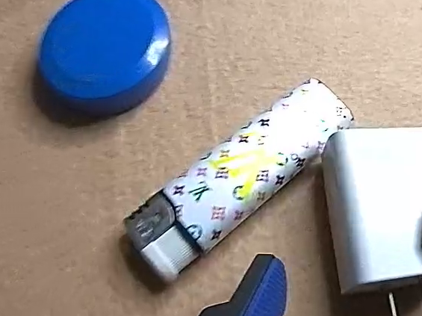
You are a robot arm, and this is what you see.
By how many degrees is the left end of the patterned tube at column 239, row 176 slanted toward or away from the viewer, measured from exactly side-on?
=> toward by 18 degrees
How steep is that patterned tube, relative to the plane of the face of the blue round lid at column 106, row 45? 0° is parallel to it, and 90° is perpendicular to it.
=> 1 degree
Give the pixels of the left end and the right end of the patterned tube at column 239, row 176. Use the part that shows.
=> column 143, row 259 and column 338, row 95
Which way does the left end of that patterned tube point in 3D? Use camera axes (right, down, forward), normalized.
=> [-0.76, 0.59, -0.26]
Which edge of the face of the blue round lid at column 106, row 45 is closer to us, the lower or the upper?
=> lower
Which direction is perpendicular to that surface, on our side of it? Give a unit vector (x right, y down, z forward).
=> [0.03, -0.39, -0.92]
